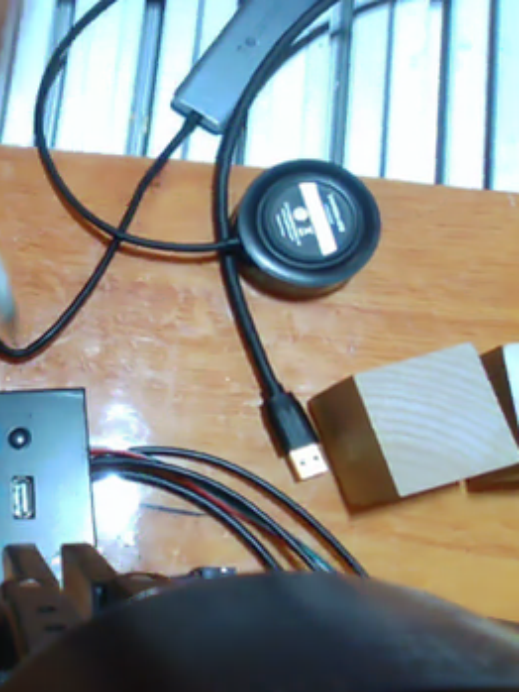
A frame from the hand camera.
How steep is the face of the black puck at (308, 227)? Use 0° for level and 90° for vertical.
13°

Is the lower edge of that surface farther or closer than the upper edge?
closer

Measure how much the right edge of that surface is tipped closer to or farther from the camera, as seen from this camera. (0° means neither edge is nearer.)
9° farther

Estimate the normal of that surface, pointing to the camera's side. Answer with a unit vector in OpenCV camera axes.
(0.12, -0.21, -0.97)

